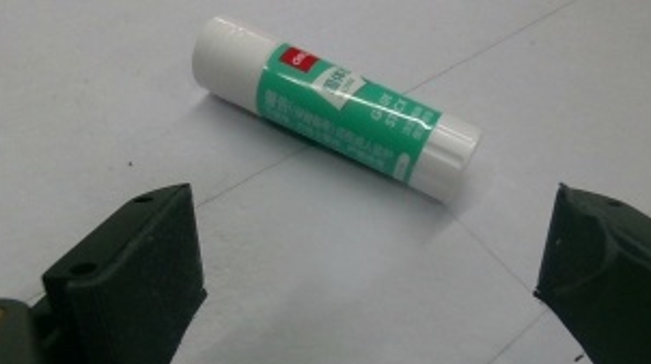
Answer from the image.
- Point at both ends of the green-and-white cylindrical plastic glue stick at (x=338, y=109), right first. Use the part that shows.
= (x=469, y=168) and (x=196, y=45)
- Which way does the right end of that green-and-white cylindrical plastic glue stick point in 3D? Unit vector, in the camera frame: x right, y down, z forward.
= [0.88, 0.42, -0.24]
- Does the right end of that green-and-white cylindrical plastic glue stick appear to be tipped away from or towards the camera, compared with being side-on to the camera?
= towards
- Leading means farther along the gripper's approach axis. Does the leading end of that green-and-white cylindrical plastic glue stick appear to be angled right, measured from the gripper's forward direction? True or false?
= false
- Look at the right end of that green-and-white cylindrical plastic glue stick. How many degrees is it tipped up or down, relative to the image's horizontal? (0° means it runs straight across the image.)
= 24 degrees down
